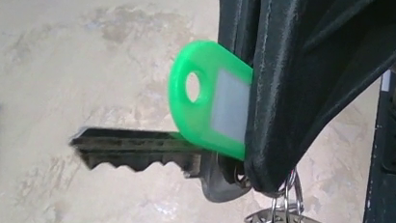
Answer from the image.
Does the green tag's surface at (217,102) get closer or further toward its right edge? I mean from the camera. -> Further
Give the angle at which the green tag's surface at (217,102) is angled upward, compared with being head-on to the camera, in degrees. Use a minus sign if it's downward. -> 0
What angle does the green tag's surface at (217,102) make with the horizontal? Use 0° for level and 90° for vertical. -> 70 degrees
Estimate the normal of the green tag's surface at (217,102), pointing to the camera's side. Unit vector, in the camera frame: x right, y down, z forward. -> (0.76, 0.01, -0.65)
